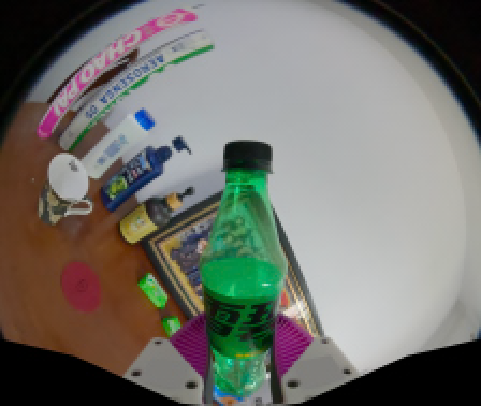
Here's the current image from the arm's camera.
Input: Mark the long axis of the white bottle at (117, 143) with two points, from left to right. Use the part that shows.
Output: (87, 173) and (149, 116)
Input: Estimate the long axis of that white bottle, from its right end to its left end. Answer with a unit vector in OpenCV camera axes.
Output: x=-0.88, y=0.47, z=0.03
